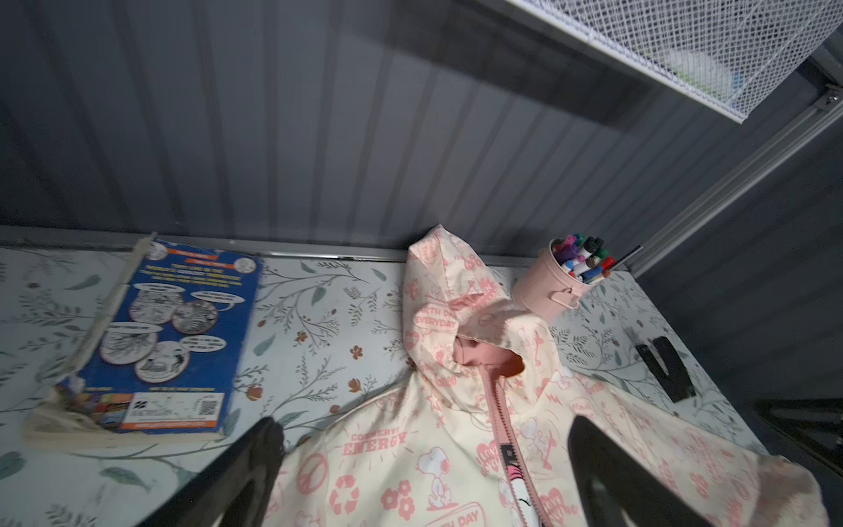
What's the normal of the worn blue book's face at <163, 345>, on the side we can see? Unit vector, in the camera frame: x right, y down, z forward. x=0.39, y=-0.62, z=-0.69
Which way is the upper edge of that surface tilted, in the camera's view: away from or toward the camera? Away
